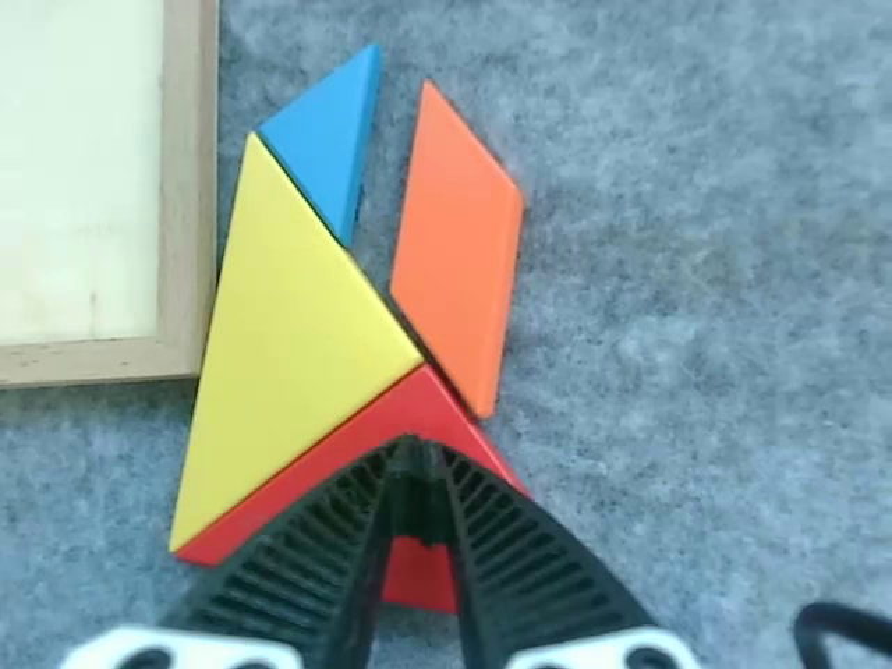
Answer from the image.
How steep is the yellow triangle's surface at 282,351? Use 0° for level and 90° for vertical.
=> 5 degrees
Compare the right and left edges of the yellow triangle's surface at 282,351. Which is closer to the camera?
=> Right
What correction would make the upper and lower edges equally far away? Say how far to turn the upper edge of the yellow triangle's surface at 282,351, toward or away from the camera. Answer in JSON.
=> {"turn": "toward", "degrees": 8}
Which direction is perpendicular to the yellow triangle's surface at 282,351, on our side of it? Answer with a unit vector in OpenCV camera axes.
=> (-0.25, -0.15, -0.96)
